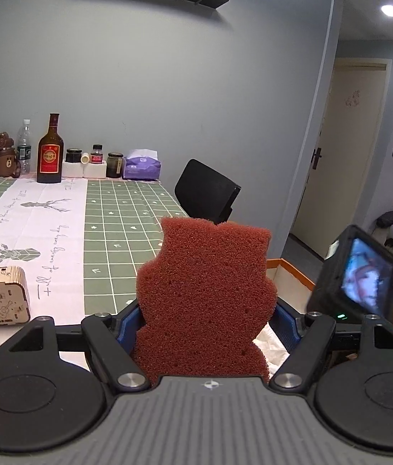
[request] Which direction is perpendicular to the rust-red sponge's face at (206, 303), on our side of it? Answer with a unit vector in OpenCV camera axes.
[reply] (0.02, -0.07, -1.00)
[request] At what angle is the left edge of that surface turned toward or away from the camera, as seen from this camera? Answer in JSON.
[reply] {"direction": "toward", "degrees": 4}
